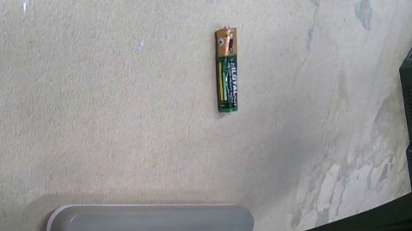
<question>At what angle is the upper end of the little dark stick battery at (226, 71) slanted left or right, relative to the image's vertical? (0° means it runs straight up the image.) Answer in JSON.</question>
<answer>{"direction": "left", "degrees": 2}</answer>
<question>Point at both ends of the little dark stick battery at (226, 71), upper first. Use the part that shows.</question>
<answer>(225, 27) and (228, 112)</answer>
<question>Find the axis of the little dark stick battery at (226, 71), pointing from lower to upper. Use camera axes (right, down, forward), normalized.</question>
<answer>(-0.08, -0.99, -0.12)</answer>
